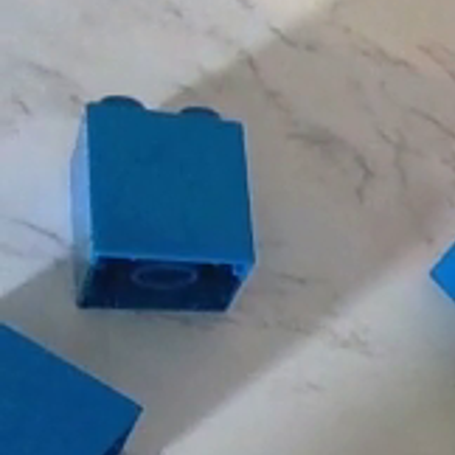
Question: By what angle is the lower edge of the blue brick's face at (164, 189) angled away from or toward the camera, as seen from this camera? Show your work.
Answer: Normal (right, down, forward): x=0.20, y=-0.44, z=-0.87
Result: 28° toward.

